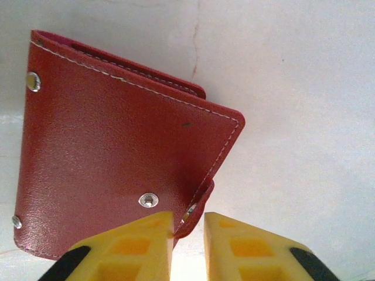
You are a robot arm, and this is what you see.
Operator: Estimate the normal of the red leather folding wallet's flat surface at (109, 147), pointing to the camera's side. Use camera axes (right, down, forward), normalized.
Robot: (0.07, 0.44, -0.89)
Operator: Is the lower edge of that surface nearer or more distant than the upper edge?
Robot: more distant
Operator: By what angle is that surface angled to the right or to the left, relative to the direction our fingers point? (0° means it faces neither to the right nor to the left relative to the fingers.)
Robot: to the right by 4 degrees
